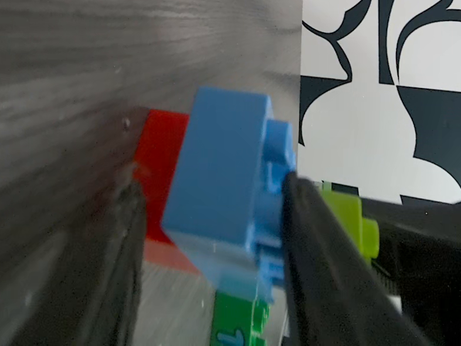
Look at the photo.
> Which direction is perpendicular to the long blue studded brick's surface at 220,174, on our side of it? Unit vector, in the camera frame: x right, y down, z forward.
(-0.10, -0.29, -0.95)
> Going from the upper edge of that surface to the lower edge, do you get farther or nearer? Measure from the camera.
Nearer.
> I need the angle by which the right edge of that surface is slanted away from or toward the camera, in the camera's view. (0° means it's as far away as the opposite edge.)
Toward by 7 degrees.
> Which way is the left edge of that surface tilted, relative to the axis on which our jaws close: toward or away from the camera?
Away.
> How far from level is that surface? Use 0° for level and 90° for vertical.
86 degrees.
